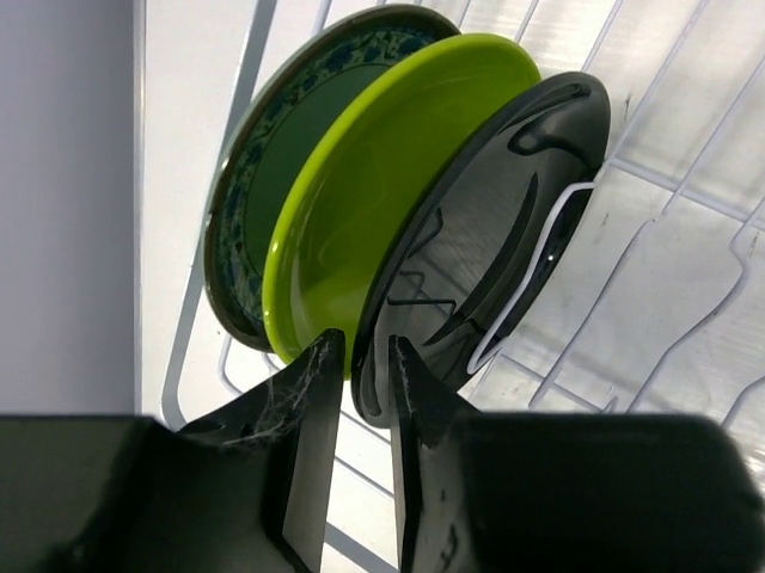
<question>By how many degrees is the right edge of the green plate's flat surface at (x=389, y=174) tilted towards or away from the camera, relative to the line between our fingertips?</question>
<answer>38° away from the camera</answer>
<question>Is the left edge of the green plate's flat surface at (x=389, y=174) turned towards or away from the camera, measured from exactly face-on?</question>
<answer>towards the camera</answer>
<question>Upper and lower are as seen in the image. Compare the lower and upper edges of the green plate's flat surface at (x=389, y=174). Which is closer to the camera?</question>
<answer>the upper edge</answer>
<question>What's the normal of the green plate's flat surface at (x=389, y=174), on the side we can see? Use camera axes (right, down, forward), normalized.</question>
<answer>x=0.61, y=0.54, z=-0.58</answer>
